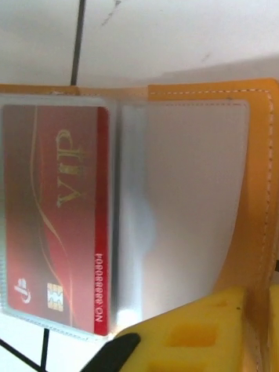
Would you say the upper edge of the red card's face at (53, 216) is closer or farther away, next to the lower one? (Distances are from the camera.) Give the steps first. Normal (right, down, forward): x=-0.62, y=0.09, z=-0.78
Result: Closer
